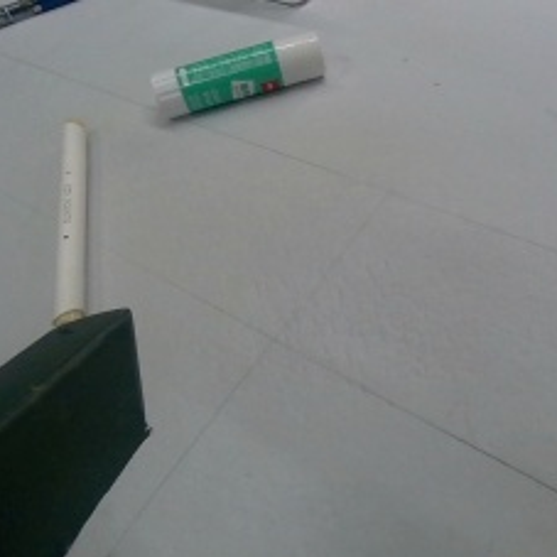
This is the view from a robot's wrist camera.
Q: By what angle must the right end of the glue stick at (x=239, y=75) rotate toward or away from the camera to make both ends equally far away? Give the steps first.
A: Ends: right (x=321, y=51); left (x=155, y=101)
Axis, left to right (right, down, forward): (0.95, -0.31, -0.07)
Result: Turn it 1 degree away from the camera.
